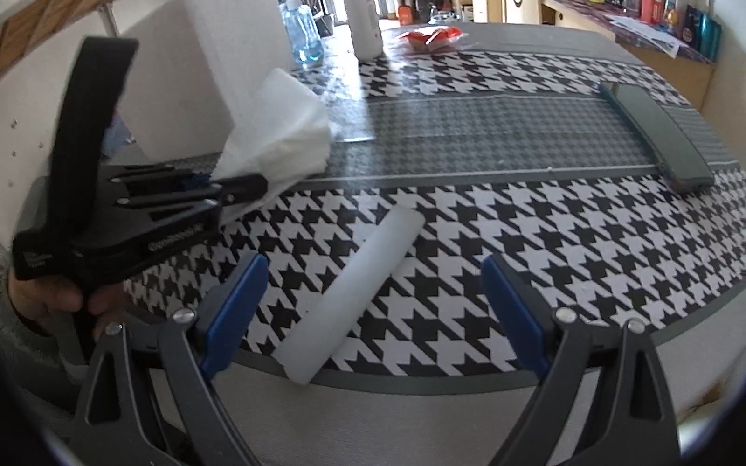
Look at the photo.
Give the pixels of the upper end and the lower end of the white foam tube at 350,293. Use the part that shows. 414,209 and 283,373
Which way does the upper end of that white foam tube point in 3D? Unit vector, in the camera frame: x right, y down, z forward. x=0.57, y=-0.71, z=0.41
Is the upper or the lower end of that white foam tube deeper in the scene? The upper end
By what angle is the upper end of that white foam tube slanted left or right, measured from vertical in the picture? Right by 38 degrees
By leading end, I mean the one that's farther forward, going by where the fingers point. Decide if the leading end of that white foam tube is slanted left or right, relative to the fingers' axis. Right
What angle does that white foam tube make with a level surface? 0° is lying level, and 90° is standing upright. 1 degree
